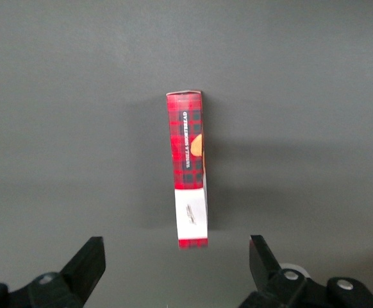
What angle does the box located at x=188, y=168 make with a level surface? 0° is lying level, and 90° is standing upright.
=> 1 degree.
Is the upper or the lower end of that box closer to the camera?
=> Upper.
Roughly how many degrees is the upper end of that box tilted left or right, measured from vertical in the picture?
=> 4 degrees left.
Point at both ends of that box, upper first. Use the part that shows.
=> x=183, y=90 and x=194, y=247
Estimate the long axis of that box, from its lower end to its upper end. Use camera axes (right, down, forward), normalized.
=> x=-0.07, y=-0.96, z=-0.28
